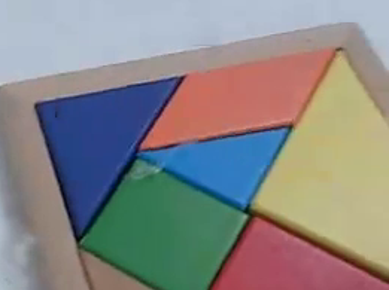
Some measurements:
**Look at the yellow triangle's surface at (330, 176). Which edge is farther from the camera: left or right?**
The right edge

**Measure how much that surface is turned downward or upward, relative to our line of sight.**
32° upward

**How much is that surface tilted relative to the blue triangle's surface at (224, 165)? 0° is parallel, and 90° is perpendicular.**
3°

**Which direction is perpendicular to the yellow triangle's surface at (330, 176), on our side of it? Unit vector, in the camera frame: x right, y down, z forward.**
x=0.24, y=-0.53, z=-0.81

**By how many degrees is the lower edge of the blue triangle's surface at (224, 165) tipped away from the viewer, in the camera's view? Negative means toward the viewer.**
-34

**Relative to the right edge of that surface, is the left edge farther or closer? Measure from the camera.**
Closer

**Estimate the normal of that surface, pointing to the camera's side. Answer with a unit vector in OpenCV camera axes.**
x=0.21, y=-0.57, z=-0.79

